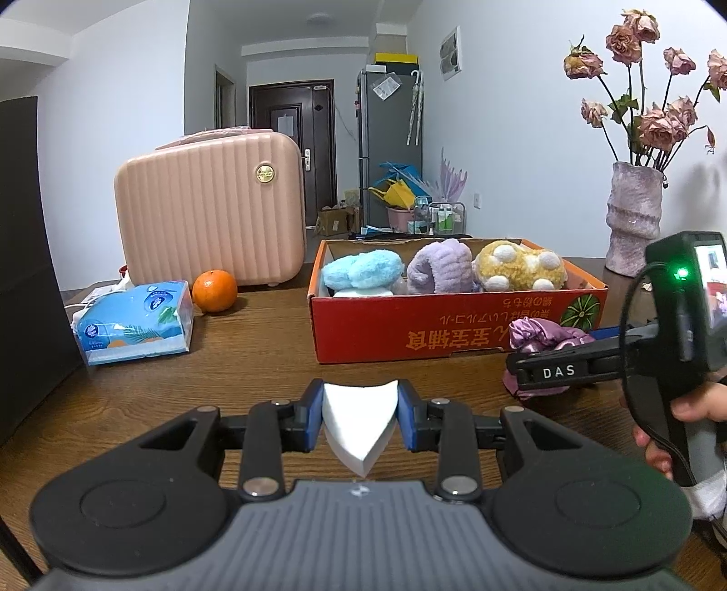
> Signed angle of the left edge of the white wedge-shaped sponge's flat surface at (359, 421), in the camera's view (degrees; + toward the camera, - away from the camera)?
-2
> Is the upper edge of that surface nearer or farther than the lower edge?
Farther
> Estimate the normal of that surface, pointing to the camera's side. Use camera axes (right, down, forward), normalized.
[-0.03, -0.78, -0.62]
